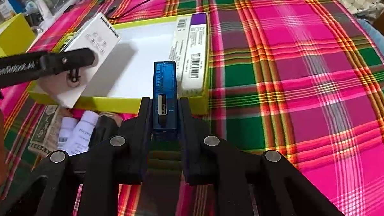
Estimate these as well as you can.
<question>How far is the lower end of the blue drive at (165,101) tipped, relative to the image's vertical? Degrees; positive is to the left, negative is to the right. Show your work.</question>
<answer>Ends: lower (162,140); upper (167,61)
Result: 3</answer>
